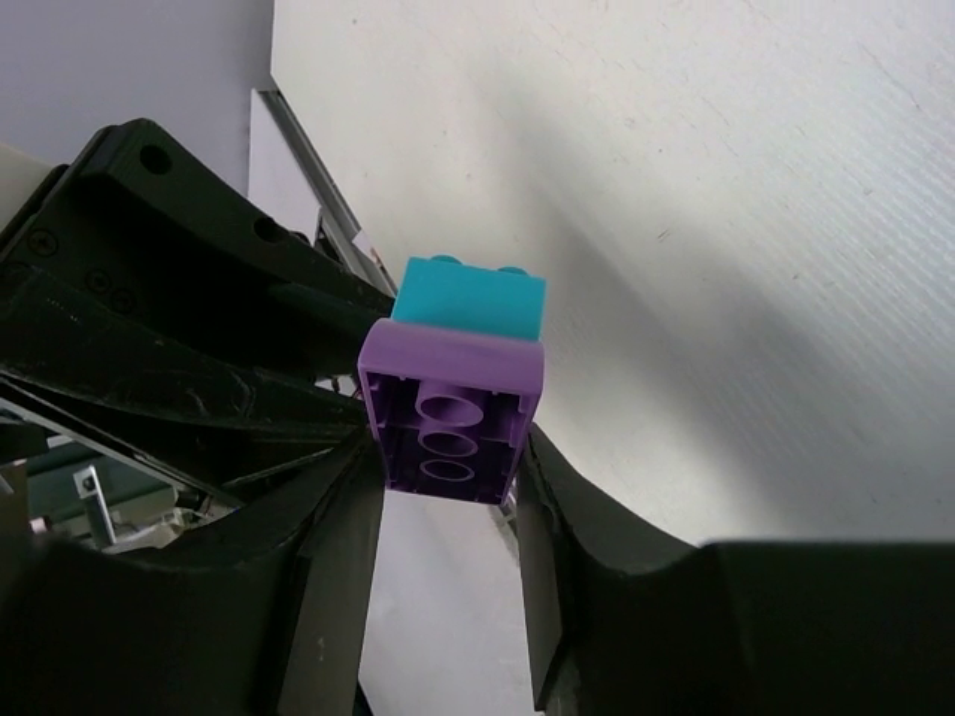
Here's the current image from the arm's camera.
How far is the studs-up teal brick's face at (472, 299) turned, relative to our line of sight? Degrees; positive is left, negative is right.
-5
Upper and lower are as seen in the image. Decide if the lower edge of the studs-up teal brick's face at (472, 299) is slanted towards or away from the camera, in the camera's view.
towards
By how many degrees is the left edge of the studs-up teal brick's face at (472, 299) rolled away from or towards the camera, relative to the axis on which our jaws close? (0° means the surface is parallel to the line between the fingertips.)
4 degrees towards
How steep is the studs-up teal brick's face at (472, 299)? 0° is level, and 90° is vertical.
74 degrees
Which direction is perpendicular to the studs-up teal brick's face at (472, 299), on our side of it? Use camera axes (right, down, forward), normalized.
(0.07, -0.54, -0.84)
